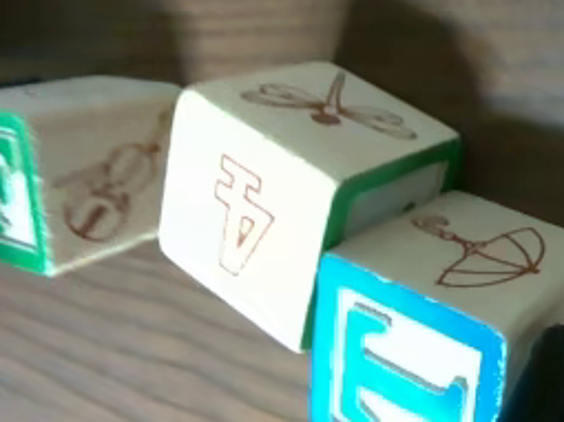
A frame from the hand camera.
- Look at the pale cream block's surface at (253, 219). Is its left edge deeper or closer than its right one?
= deeper
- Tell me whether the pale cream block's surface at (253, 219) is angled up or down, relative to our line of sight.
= down
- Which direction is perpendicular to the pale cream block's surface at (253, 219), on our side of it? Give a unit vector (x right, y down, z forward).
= x=-0.73, y=0.22, z=-0.65
